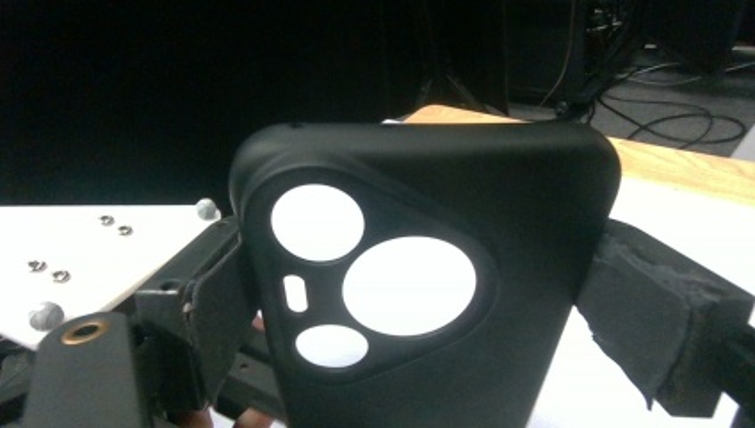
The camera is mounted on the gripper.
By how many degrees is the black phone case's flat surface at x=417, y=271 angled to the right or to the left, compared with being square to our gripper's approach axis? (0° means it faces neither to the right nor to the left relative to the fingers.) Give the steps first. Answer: Normal (right, down, forward): [0.07, 0.41, -0.91]
Fingers: [-0.01, -0.30, 0.95]
Result: Right by 4 degrees.
